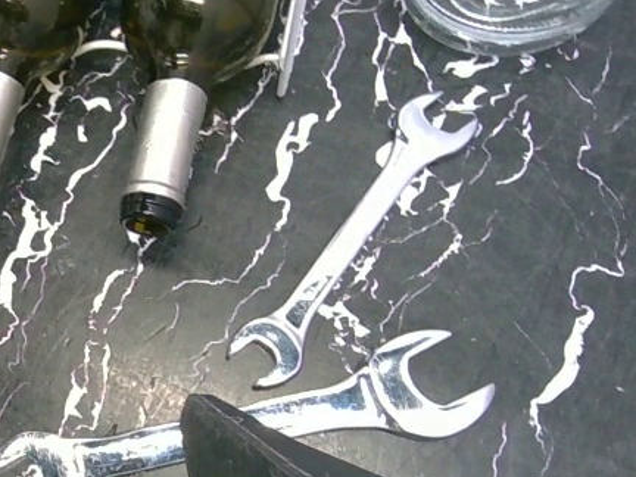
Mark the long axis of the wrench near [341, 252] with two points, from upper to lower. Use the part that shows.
[453, 101] and [245, 380]
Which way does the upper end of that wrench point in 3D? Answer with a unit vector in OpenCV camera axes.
x=0.51, y=-0.75, z=0.41
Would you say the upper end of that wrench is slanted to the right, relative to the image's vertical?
Yes
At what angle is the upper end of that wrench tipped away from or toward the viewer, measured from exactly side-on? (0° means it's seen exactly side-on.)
Away from the viewer by 25 degrees
